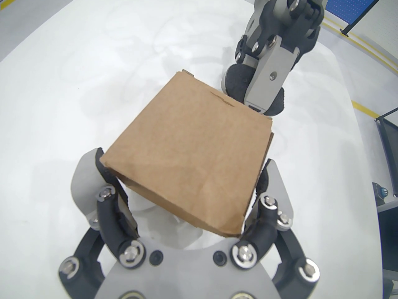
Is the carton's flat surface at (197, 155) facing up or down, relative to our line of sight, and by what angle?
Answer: 21° up.
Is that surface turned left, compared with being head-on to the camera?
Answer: No.
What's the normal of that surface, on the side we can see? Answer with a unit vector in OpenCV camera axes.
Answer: x=0.25, y=-0.38, z=-0.89
